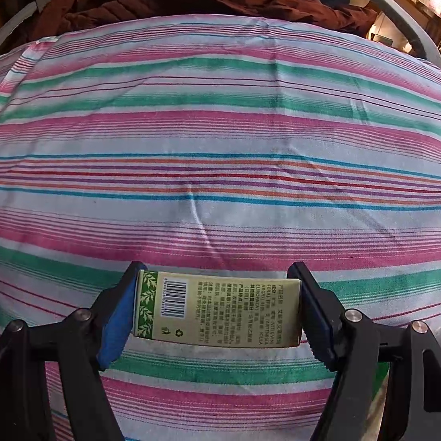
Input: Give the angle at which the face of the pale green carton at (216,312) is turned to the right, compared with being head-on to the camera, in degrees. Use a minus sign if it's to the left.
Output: -4
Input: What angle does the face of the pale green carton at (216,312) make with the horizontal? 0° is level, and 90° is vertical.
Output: 3 deg.
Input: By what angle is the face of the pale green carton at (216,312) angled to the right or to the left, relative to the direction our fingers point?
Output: To the left by 5 deg.
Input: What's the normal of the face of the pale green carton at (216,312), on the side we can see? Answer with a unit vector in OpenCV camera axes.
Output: x=-0.06, y=-0.34, z=-0.94
